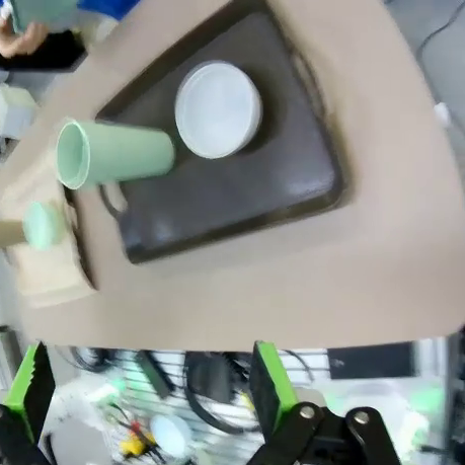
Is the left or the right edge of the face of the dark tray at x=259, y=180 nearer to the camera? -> the right edge
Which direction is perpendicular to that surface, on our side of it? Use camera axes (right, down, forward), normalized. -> (-0.58, 0.13, -0.81)
